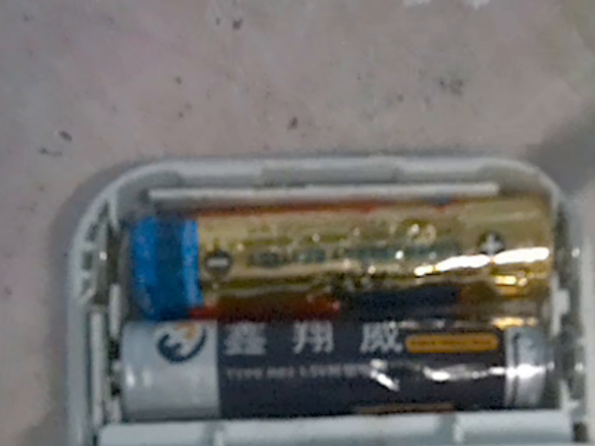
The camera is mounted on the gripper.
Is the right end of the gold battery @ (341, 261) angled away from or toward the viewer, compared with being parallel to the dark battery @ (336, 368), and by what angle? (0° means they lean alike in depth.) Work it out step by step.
Ends: right (555, 255); left (126, 269)
Axis, left to right (right, down, forward): x=1.00, y=-0.03, z=0.00
Other ends: right (551, 367); left (118, 370)
Other axis, left to right: x=1.00, y=0.00, z=0.00
Result: 0 degrees
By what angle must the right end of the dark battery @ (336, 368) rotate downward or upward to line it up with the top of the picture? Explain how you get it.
Ends: right (551, 367); left (118, 370)
Result: 0 degrees
